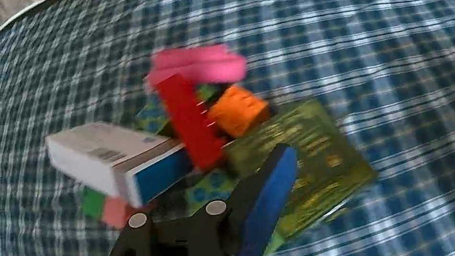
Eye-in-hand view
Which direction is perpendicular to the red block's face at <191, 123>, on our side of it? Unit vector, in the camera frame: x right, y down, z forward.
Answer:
(-0.13, -0.28, -0.95)
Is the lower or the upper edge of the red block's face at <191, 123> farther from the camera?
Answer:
the upper edge
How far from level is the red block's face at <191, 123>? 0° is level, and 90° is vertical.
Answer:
15°
